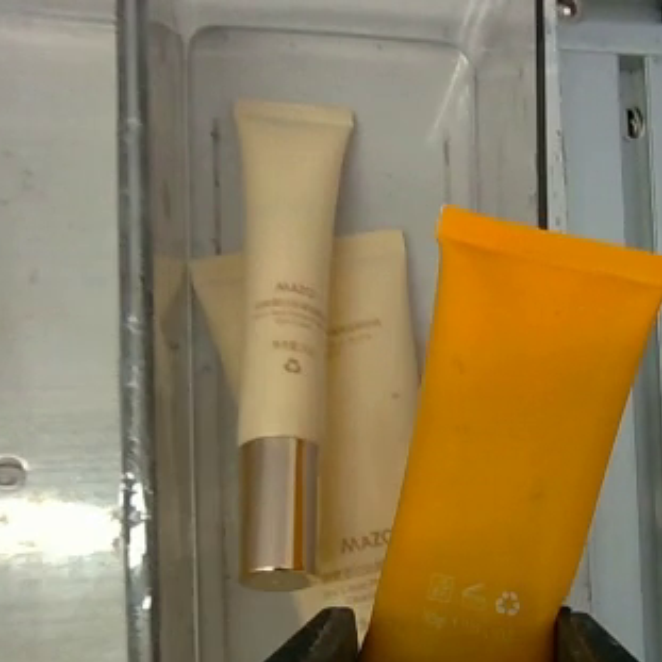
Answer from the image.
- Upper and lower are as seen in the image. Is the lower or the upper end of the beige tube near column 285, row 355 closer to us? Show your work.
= Ends: lower column 276, row 588; upper column 297, row 102
Axis, upper to lower (right, down, forward): [-0.03, 0.85, -0.53]
Result: lower
